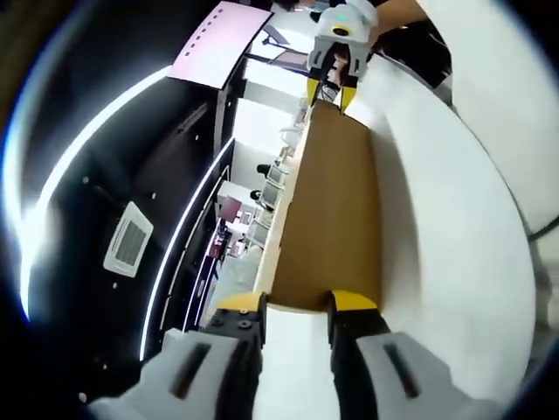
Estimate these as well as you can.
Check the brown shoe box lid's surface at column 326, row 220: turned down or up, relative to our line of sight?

Up

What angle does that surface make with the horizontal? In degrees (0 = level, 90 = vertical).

88°

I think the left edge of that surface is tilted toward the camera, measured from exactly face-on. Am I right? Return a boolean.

True

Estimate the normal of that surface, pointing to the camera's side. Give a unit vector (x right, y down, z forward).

x=0.31, y=-0.45, z=-0.84

